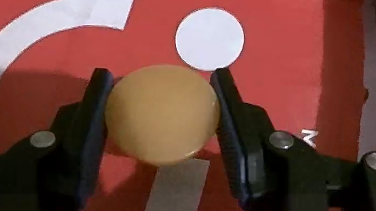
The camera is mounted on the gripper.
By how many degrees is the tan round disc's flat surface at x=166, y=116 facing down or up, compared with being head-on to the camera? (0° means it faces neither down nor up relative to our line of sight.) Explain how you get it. Normal (right, down, forward): (0.02, -0.40, -0.92)
Result: 22 degrees up
